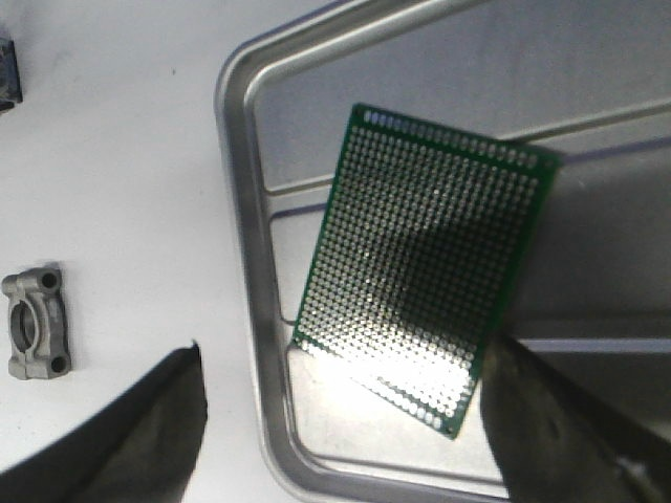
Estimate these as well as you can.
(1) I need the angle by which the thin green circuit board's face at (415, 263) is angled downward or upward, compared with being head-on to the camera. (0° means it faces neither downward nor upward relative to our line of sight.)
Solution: Downward by 7°
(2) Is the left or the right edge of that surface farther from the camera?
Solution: The left edge
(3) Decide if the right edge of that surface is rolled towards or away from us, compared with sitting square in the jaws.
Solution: Towards us
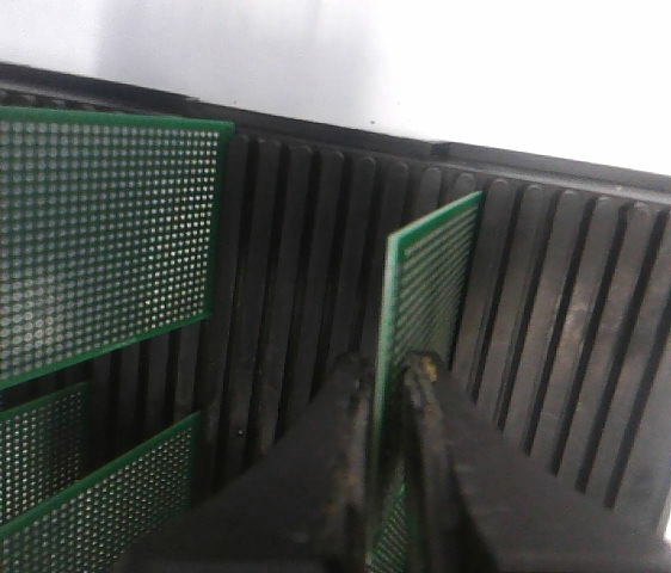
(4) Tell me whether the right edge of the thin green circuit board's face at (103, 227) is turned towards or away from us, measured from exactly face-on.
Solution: Away from us
